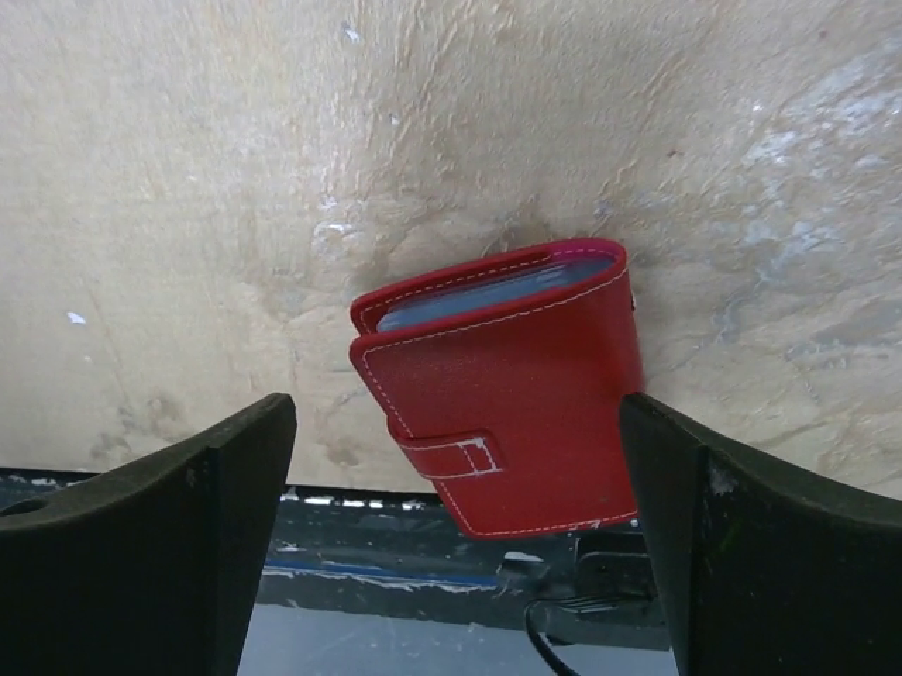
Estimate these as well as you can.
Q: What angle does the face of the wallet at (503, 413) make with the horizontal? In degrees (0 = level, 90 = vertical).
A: 6 deg
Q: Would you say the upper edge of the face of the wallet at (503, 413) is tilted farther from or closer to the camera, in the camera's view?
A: Closer to the camera
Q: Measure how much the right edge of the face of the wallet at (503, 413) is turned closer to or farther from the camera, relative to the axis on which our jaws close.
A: 2 deg closer to the camera
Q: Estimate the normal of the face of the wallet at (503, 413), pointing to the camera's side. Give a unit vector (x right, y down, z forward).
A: x=-0.05, y=0.63, z=-0.77
